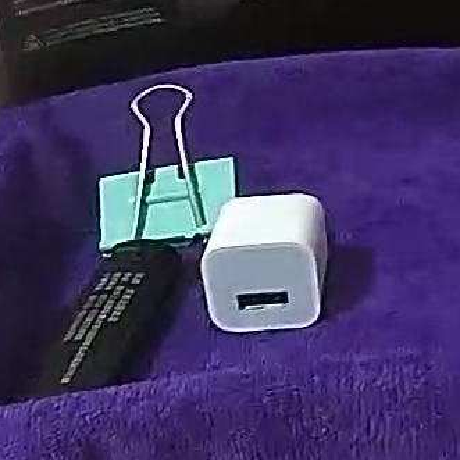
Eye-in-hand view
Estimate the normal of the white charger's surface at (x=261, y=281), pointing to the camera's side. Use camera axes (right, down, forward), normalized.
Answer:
(-0.14, 0.42, -0.90)
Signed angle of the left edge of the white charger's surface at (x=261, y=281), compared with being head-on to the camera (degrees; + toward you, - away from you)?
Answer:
-7
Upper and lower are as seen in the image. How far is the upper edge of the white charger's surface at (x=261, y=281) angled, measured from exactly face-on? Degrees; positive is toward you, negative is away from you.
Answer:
28
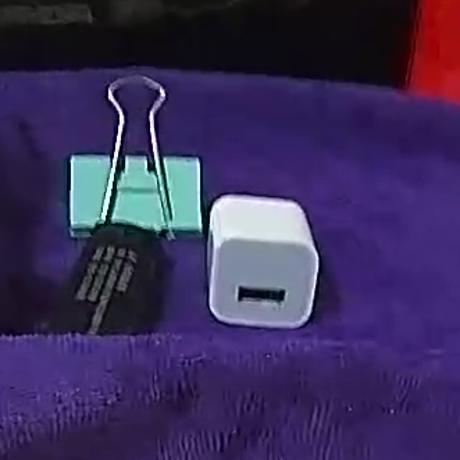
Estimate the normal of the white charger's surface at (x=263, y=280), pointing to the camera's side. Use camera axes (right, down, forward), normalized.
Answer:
(0.05, 0.38, -0.93)
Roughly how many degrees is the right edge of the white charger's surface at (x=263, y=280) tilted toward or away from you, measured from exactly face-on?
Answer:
Away by 5 deg
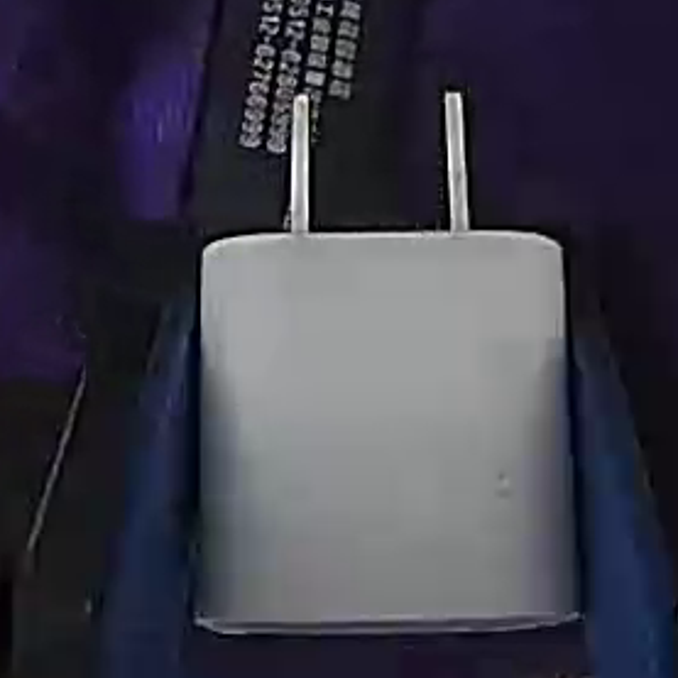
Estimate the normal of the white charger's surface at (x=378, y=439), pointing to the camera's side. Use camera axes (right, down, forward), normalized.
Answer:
(-0.02, -0.01, -1.00)
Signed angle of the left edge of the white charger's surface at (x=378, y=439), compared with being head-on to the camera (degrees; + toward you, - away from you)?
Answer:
0
